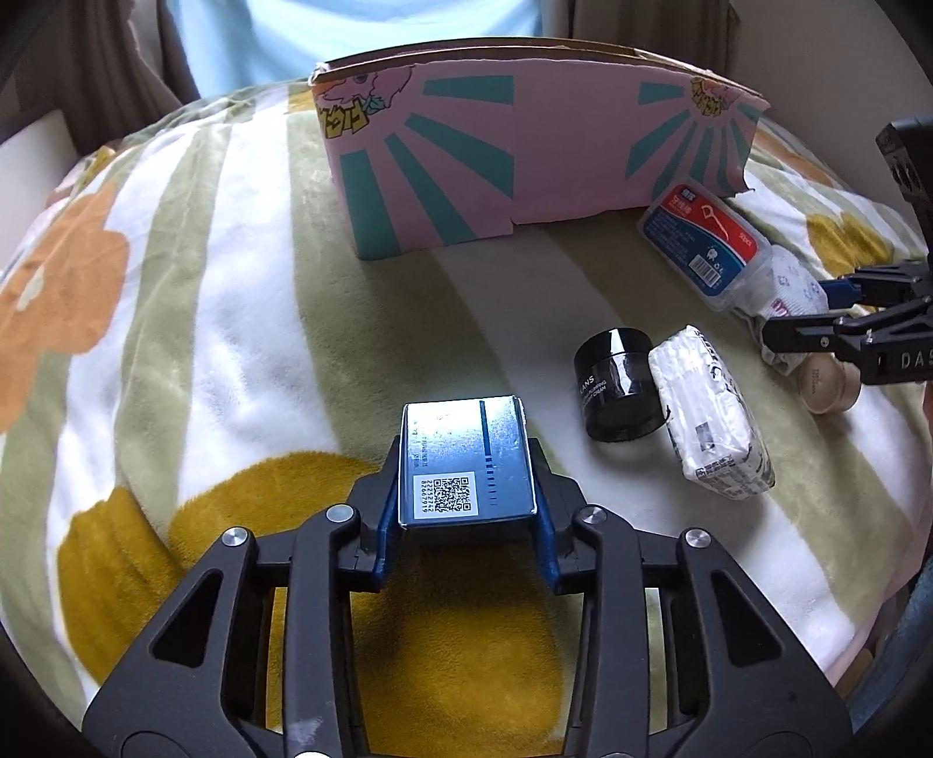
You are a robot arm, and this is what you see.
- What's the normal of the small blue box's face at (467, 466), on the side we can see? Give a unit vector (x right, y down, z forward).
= (0.00, -0.59, -0.80)
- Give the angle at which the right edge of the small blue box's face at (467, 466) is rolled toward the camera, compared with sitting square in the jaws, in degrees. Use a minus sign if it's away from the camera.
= 1
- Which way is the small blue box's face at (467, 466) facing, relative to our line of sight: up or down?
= Up
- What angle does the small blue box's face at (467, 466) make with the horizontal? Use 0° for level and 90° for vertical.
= 6°
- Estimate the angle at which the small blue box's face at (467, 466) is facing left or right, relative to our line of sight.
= 0°
